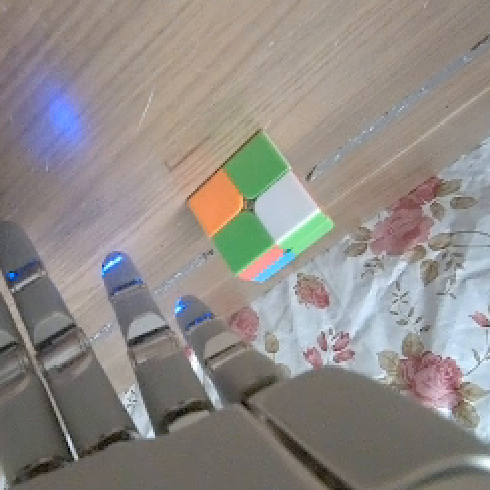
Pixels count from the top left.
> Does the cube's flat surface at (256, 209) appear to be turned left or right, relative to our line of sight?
left
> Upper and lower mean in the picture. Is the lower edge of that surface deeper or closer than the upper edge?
closer
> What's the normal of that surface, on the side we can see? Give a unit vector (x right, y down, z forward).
(-0.30, -0.12, -0.95)
